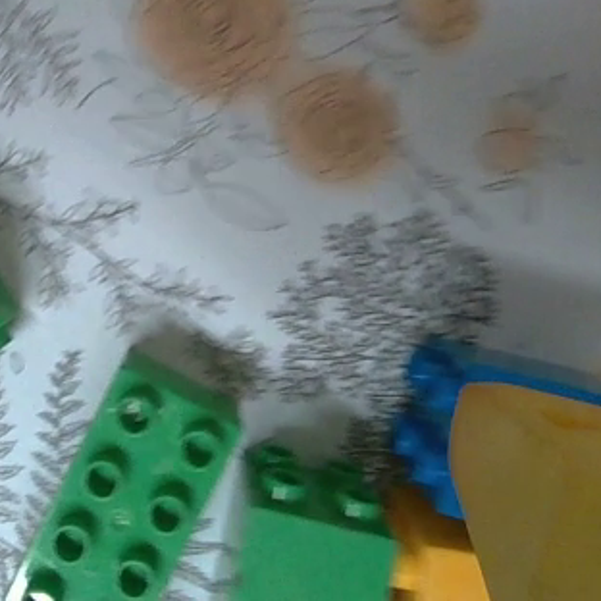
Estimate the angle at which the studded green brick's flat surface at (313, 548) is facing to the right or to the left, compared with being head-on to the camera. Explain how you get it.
Normal (right, down, forward): (0.11, 0.16, -0.98)
Result: right by 7 degrees
